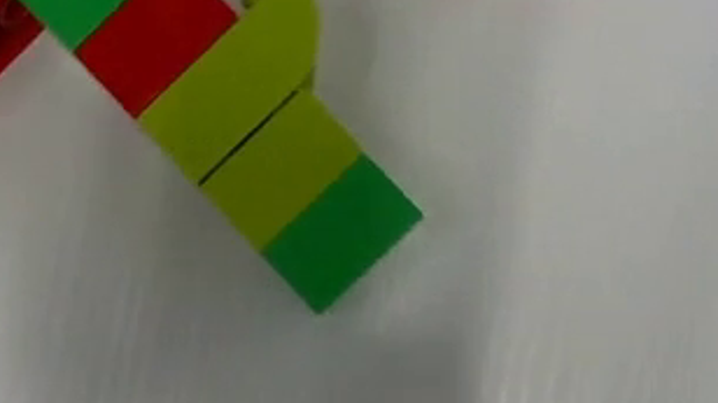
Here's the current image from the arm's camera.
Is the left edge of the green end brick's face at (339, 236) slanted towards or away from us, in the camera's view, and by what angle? towards us by 3°
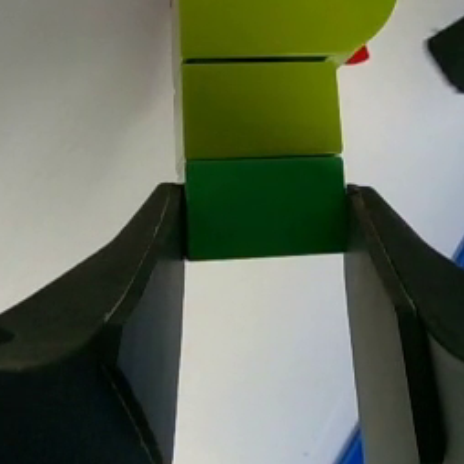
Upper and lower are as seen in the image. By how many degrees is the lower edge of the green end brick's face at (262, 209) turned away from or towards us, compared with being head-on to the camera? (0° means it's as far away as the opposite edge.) away from us by 2°
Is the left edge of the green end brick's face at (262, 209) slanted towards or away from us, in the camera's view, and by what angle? towards us by 10°
